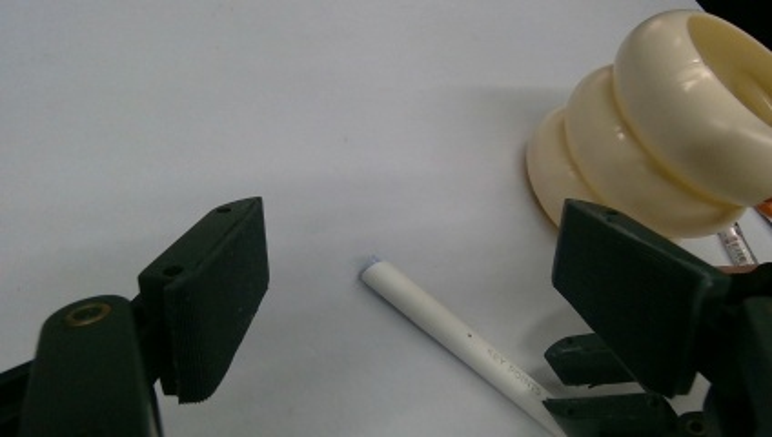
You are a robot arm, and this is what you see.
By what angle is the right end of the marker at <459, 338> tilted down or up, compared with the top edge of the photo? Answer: down by 39 degrees
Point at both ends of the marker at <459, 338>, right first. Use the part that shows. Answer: <569, 428> and <368, 264>
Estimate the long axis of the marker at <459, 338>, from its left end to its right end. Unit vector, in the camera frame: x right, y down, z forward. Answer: x=0.77, y=0.63, z=-0.03
